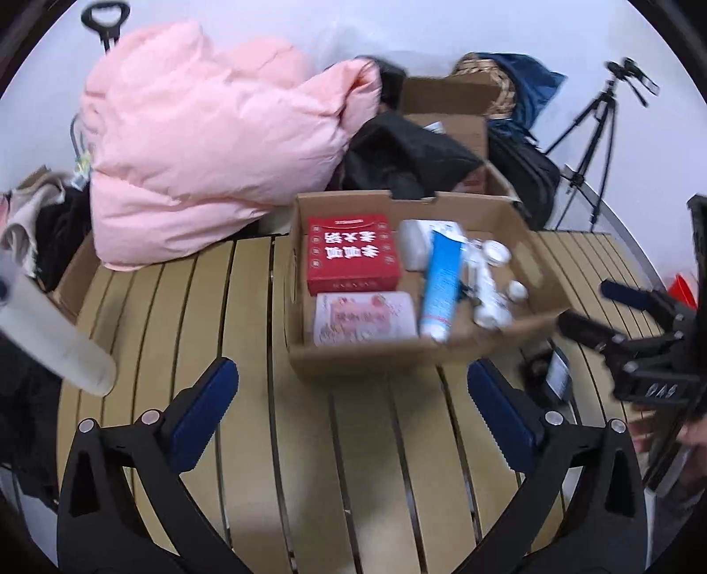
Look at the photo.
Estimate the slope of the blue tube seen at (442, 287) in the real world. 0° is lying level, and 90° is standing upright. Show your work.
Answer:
Ends: lower (434, 341); upper (447, 232)
Axis, upper to lower (right, down, forward): (-0.25, 0.88, -0.40)
Up: (0.05, -0.59, -0.81)
Result: 12 deg
